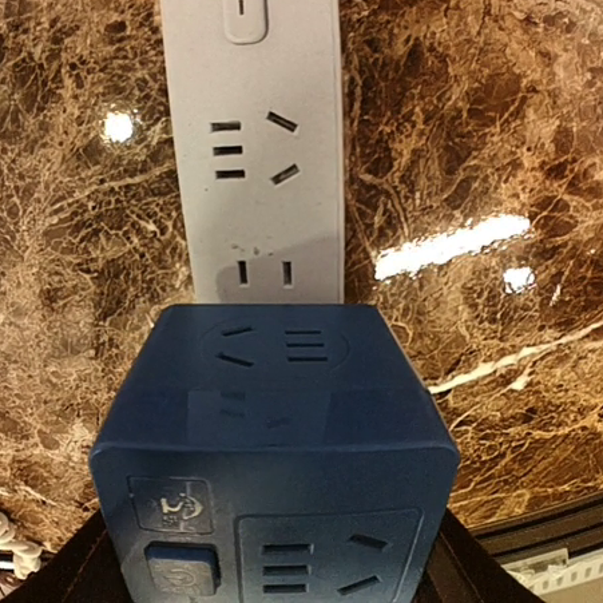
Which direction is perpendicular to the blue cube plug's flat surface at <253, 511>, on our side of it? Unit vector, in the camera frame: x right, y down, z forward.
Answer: [0.07, 0.31, -0.95]
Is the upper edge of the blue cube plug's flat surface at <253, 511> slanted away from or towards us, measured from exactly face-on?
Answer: towards
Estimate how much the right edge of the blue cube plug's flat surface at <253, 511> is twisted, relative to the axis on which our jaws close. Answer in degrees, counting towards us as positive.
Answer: -1
